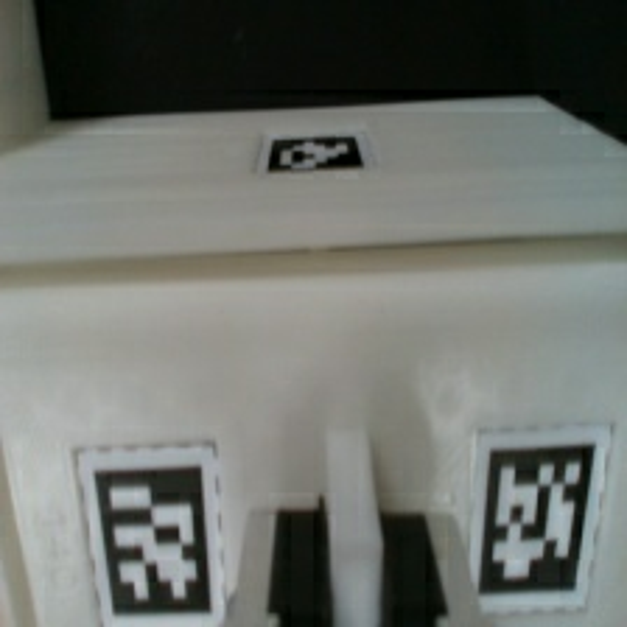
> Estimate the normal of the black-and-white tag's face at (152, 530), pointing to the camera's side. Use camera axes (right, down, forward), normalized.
[0.01, 0.39, -0.92]
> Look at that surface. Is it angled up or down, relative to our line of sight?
Down.
